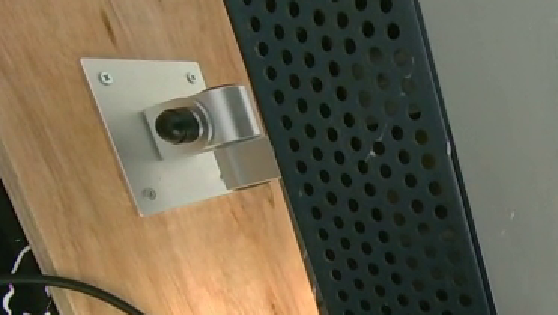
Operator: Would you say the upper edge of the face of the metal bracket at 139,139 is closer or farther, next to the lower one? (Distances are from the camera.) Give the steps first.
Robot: Normal (right, down, forward): [0.77, -0.23, -0.60]
Result: Farther
